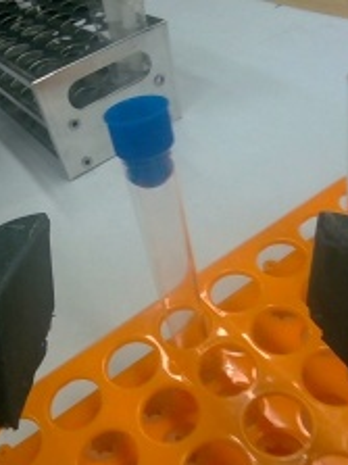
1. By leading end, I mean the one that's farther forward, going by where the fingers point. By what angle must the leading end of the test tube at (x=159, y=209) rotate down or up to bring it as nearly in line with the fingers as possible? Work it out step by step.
Ends: lower (x=183, y=317); upper (x=134, y=97)
Axis, upper to lower (right, down, forward): x=0.15, y=0.75, z=0.64
Fingers: x=-0.06, y=-0.27, z=0.96
Result: turn it 66 degrees up
